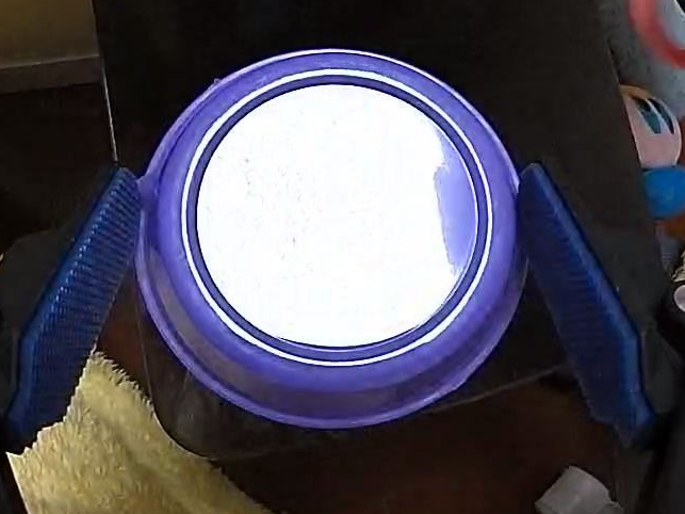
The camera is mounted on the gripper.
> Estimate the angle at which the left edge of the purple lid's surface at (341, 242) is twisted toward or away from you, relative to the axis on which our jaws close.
toward by 3°
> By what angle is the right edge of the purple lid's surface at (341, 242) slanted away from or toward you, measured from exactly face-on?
away by 4°
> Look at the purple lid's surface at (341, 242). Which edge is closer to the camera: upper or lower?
lower
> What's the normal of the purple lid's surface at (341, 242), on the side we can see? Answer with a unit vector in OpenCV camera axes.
x=0.07, y=-0.16, z=-0.98
